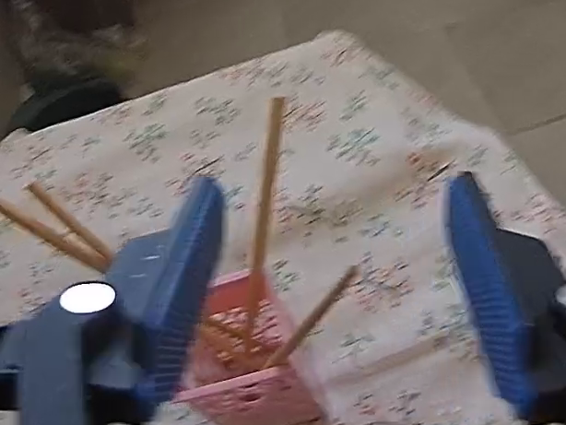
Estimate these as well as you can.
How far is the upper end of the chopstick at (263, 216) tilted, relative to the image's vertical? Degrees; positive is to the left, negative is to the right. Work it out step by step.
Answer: Ends: upper (279, 96); lower (249, 334)
Result: -7
